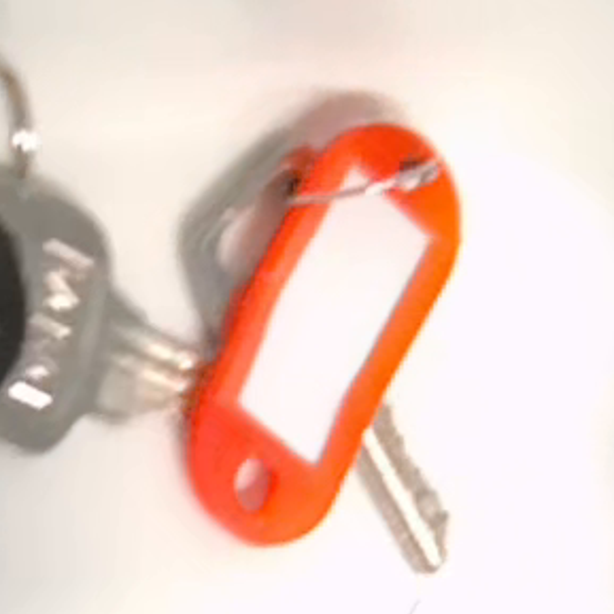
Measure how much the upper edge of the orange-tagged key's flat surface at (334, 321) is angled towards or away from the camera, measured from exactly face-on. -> Away by 1 degree
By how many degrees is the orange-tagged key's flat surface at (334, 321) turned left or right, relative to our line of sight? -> Right by 40 degrees
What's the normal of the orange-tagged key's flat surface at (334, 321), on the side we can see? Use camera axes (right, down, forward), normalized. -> [0.63, -0.02, -0.78]
